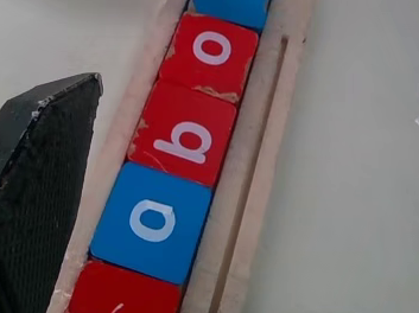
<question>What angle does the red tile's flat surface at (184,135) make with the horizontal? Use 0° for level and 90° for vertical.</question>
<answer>1 deg.</answer>
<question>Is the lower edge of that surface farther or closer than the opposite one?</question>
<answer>Closer.</answer>
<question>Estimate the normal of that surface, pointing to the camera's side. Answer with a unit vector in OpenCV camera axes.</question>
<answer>x=0.13, y=-0.24, z=-0.96</answer>
